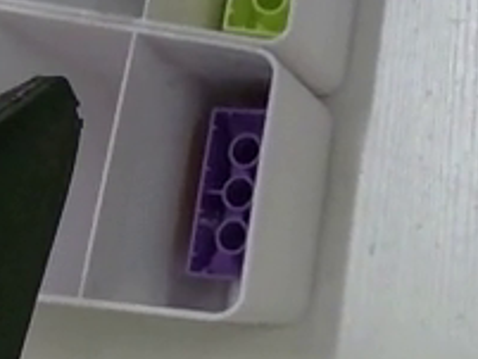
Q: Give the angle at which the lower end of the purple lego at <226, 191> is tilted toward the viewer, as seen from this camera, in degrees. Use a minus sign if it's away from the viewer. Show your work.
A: Ends: lower <212, 278>; upper <239, 107>
Axis, upper to lower (right, down, forward): (-0.14, 0.98, -0.10)
Result: 5
